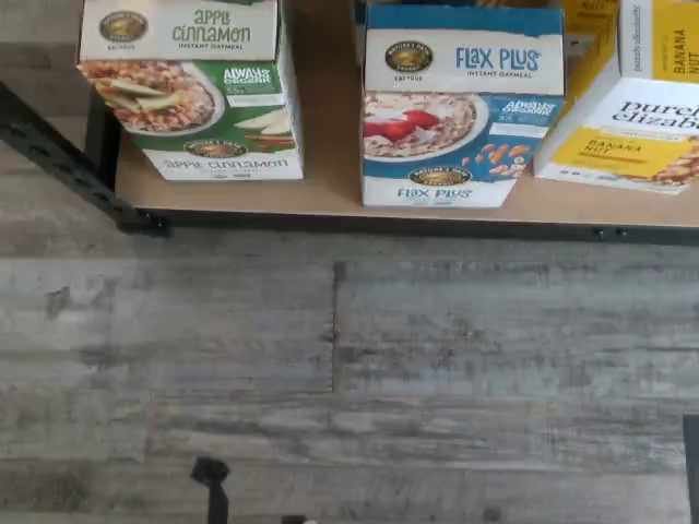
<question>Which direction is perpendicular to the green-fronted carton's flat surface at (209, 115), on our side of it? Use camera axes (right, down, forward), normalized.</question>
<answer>(0.01, 0.97, -0.25)</answer>
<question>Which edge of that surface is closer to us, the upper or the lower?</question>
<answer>upper</answer>
